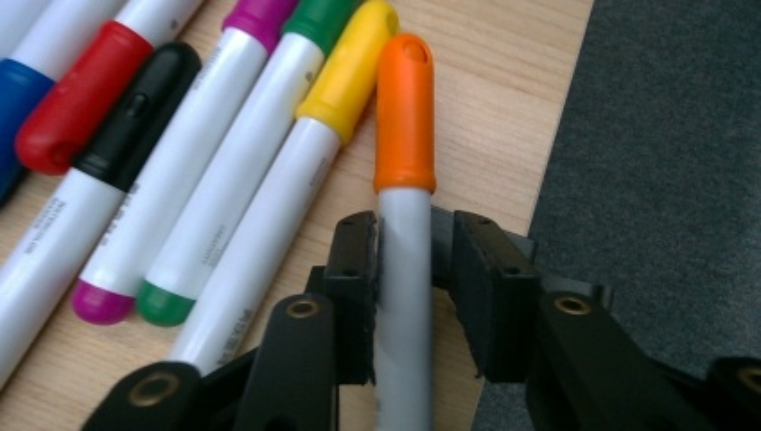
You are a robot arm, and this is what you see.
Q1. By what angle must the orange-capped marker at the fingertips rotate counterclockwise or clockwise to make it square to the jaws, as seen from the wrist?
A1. 0 degrees

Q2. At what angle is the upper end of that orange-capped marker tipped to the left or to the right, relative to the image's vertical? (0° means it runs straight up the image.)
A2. 0 degrees

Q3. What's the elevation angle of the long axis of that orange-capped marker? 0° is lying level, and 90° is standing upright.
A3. 2 degrees

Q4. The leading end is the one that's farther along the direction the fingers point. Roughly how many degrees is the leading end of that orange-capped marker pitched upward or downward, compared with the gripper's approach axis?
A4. up by 62 degrees

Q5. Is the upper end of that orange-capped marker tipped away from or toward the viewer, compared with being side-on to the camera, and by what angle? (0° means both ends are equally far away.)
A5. away by 10 degrees

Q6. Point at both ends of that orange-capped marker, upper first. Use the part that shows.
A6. (403, 34) and (405, 429)

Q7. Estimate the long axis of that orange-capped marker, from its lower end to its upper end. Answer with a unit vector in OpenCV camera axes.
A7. (0.01, -0.99, 0.17)

